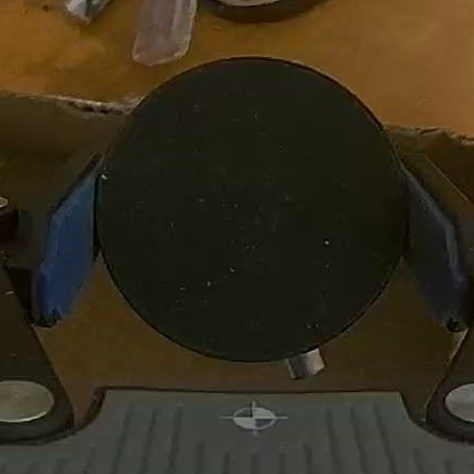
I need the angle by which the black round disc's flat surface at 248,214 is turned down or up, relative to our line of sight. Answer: 0 deg
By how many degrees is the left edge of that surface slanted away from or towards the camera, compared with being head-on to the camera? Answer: towards by 1 deg
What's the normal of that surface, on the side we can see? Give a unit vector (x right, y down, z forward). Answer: [0.00, 0.03, -1.00]
